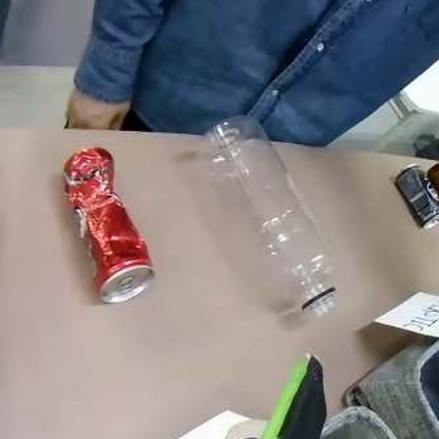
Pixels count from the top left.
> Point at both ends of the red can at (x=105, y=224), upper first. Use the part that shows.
(x=77, y=152) and (x=138, y=294)
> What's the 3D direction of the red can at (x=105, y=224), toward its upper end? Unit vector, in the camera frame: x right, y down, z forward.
[-0.47, -0.80, 0.37]
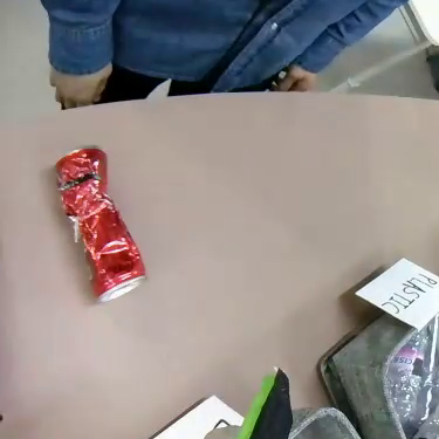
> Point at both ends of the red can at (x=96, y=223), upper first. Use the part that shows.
(x=72, y=151) and (x=124, y=293)
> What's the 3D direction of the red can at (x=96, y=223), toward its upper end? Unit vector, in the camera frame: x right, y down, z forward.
[-0.42, -0.89, 0.20]
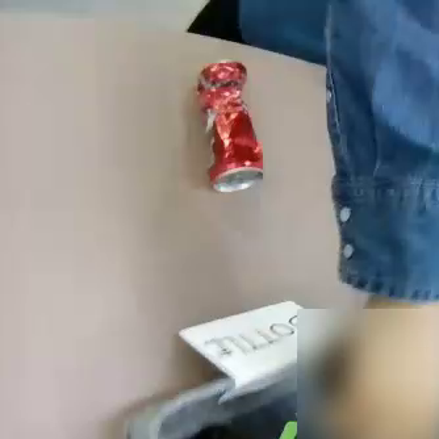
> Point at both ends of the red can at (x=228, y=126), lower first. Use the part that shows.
(x=242, y=189) and (x=216, y=62)
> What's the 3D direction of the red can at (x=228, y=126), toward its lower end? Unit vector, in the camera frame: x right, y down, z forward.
[0.23, 0.94, -0.24]
